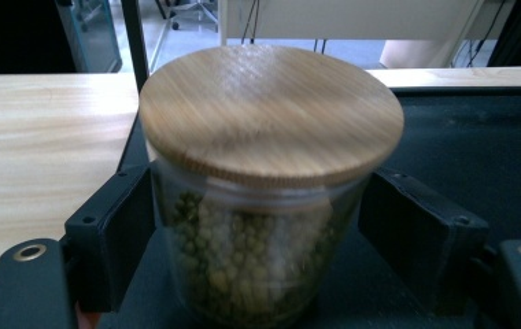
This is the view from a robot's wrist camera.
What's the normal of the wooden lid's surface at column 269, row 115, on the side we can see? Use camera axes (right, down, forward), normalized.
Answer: (0.08, -0.74, -0.67)
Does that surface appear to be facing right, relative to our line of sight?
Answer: yep
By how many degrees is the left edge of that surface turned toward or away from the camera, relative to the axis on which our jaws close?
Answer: 1 deg toward
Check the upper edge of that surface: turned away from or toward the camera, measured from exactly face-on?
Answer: away
